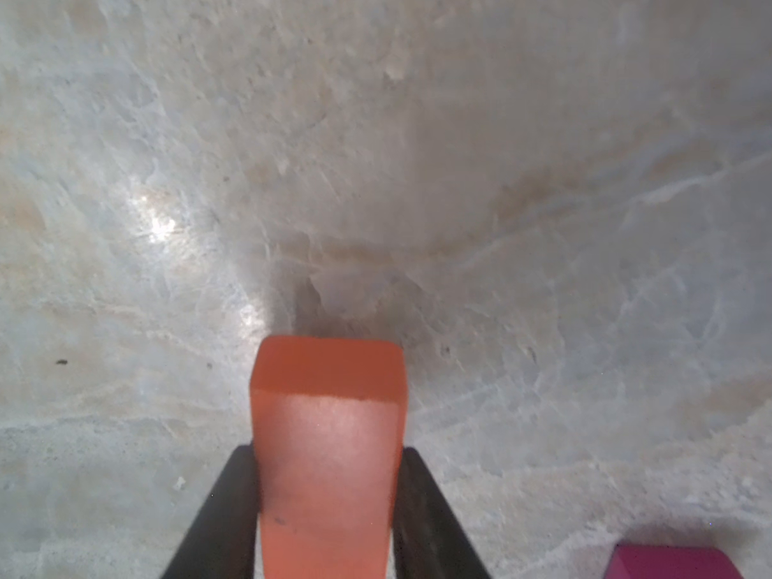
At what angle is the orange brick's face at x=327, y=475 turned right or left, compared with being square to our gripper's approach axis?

left by 6°

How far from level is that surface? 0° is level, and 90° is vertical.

2°

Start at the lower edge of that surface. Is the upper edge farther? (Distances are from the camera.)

no

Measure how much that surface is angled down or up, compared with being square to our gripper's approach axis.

up by 4°

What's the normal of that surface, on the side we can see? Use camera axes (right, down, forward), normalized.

x=0.04, y=0.51, z=-0.86

